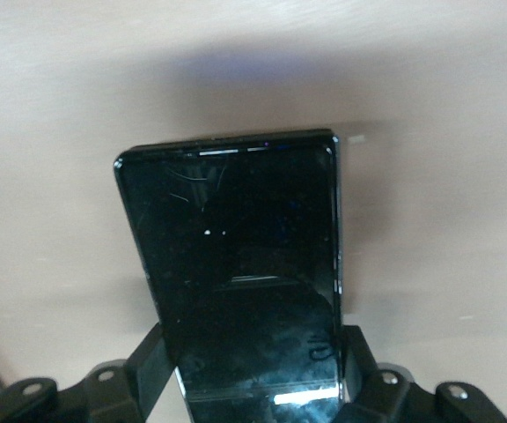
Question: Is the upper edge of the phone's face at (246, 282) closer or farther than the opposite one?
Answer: Closer

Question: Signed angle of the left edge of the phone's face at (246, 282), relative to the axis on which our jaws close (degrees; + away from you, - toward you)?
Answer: 1

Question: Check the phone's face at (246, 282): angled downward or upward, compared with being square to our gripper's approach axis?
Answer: Down

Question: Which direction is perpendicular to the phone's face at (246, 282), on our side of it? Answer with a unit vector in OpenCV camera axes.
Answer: x=-0.09, y=0.38, z=-0.92

